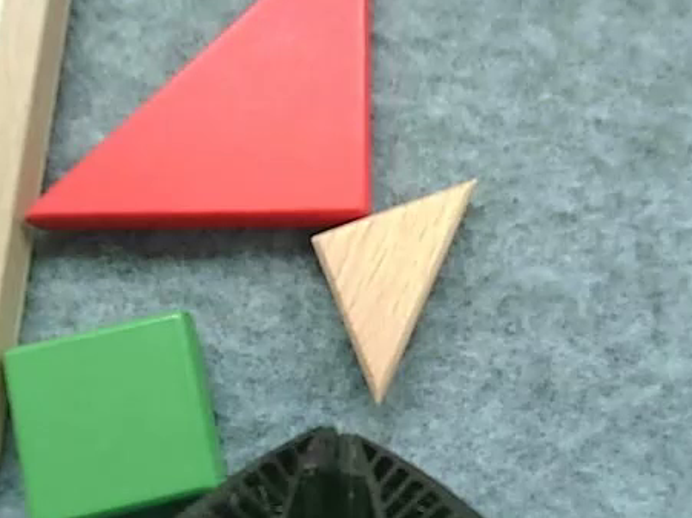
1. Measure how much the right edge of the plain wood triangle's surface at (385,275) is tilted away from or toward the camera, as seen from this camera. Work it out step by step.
Normal (right, down, forward): x=-0.06, y=-0.24, z=-0.97
Result: 0°
